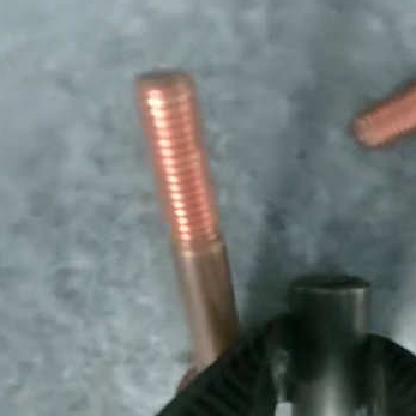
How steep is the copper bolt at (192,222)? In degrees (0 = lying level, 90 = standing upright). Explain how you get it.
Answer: Ends: upper (161,71); lower (222,364)
Axis, lower to upper (right, down, forward): x=-0.17, y=-0.96, z=-0.24
Up: x=-0.11, y=0.10, z=-0.99
Result: 9 degrees
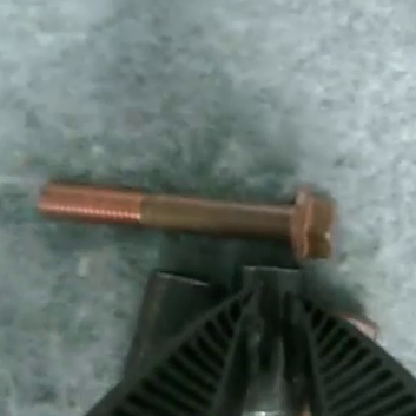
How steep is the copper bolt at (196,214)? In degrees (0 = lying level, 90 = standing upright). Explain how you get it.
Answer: Ends: left (38,198); right (335,227)
Axis, right to left (right, down, forward): x=-0.98, y=-0.10, z=0.18
Up: x=-0.18, y=-0.09, z=-0.98
Result: 0 degrees
